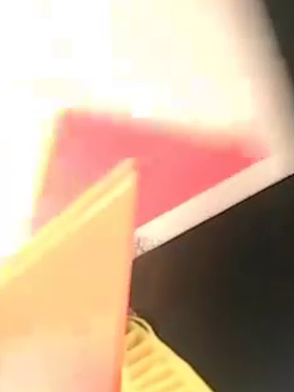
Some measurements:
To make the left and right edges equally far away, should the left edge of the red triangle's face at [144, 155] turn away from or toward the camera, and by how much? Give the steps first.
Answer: Normal (right, down, forward): (0.18, 0.40, -0.90)
Result: Turn it 11 degrees away from the camera.
